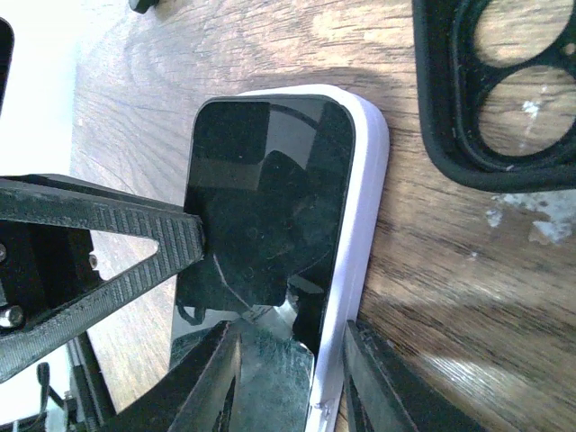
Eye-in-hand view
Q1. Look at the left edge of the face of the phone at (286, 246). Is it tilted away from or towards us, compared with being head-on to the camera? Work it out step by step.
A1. Normal (right, down, forward): (-0.69, 0.01, -0.73)
Result: away

